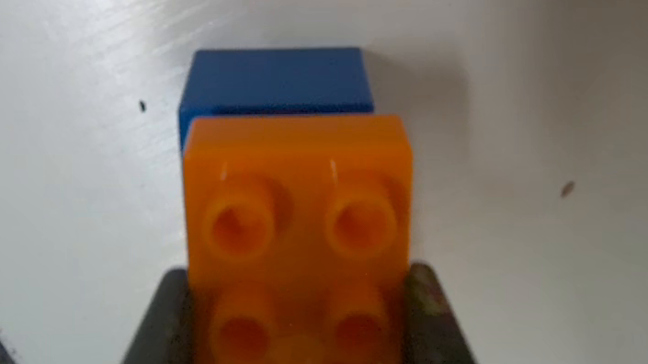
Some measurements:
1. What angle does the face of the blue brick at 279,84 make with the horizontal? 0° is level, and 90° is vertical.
90 deg.
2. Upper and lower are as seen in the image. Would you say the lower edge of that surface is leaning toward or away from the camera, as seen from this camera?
Toward.
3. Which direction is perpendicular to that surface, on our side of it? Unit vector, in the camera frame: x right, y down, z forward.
(0.01, -0.80, -0.59)
